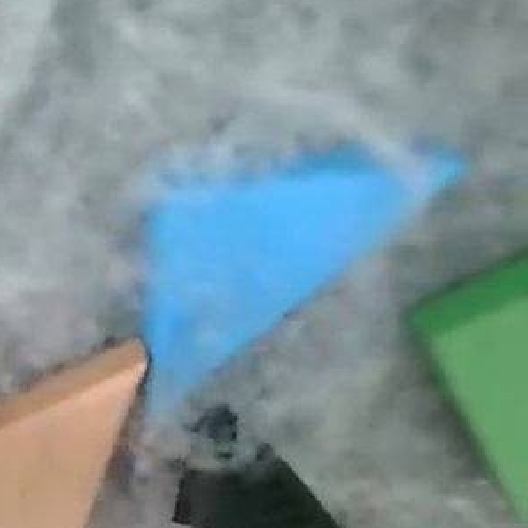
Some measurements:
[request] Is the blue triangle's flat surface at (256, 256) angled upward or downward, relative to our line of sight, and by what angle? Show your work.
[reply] Normal (right, down, forward): [0.06, 0.48, -0.87]
Result: 28 degrees down.
